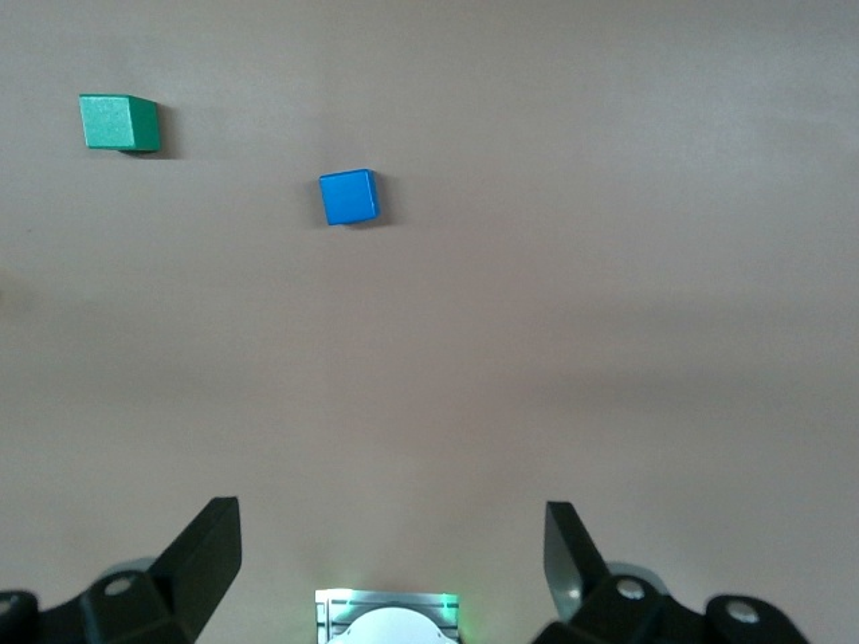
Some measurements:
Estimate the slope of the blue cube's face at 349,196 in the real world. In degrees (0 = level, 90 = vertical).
2°.

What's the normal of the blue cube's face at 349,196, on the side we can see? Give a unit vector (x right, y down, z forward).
(-0.03, 0.25, -0.97)

